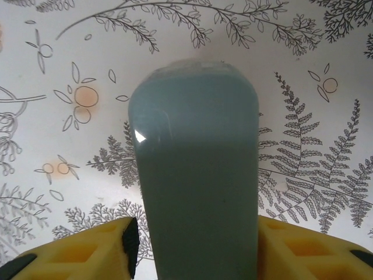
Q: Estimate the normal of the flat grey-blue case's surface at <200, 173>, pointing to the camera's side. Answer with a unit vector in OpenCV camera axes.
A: [-0.02, 0.27, -0.96]
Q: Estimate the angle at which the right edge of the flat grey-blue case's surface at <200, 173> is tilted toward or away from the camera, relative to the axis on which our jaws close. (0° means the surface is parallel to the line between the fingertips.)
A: toward the camera by 1°
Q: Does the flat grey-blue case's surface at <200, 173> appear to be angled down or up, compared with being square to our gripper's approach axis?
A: up
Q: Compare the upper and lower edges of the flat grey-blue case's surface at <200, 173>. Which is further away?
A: the lower edge
